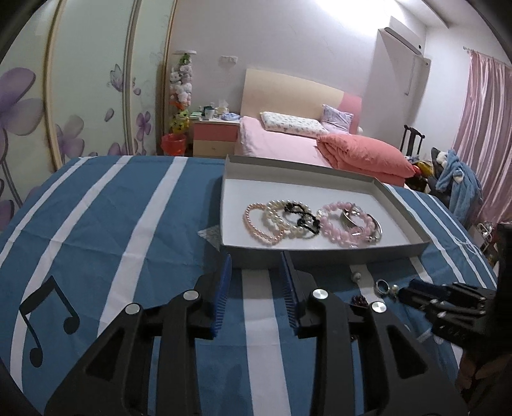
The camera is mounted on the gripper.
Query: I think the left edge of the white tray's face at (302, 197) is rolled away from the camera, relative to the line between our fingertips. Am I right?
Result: no
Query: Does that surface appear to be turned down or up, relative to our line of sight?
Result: up
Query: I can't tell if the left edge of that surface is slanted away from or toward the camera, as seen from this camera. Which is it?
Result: toward
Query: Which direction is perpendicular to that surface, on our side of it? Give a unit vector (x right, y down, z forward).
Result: (0.16, -0.79, -0.60)
